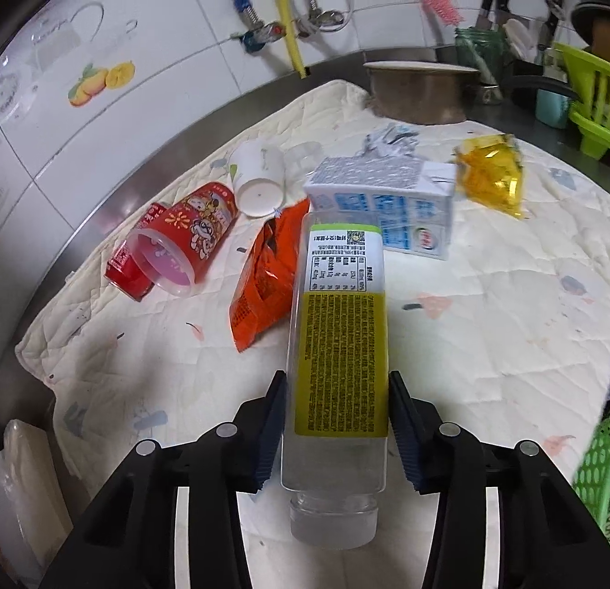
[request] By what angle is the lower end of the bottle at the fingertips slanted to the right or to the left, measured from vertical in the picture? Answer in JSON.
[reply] {"direction": "left", "degrees": 1}
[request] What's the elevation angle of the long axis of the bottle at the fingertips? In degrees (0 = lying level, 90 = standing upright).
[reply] 11°
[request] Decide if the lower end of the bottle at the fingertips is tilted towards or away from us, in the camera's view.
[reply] Towards
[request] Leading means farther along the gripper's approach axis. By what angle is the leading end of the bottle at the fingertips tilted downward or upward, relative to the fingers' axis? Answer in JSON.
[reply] {"direction": "up", "degrees": 54}
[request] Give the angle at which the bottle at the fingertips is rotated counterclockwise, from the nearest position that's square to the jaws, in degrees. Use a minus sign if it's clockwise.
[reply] -1
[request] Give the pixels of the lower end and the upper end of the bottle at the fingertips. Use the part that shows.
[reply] <333, 548> and <340, 211>
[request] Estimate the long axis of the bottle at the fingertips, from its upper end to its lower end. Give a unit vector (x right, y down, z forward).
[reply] [-0.06, 0.91, -0.40]
